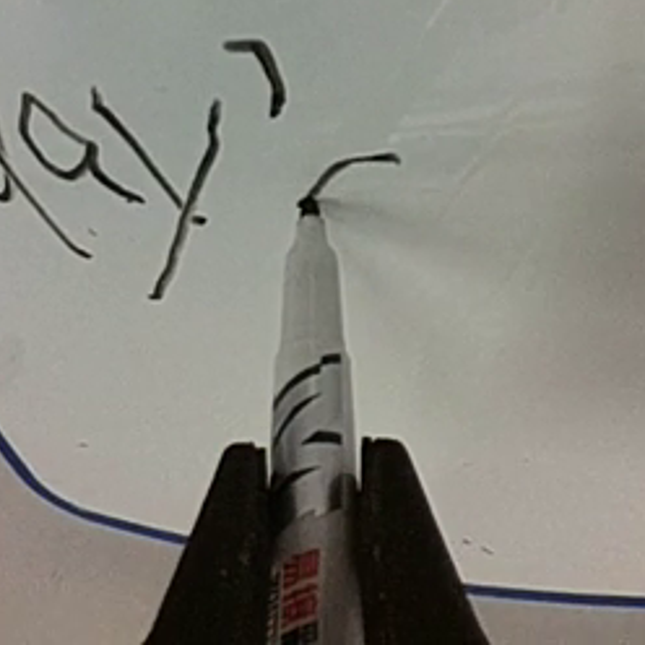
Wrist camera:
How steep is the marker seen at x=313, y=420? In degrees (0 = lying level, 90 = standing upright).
30 degrees
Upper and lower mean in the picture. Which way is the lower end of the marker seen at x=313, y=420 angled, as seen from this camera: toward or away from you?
toward me
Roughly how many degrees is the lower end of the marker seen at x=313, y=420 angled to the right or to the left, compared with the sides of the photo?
to the right by 1 degree
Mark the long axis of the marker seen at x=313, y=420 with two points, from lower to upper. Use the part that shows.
x=317, y=644 and x=310, y=196
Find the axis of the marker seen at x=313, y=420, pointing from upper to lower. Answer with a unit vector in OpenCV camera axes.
(0.02, 0.55, -0.83)
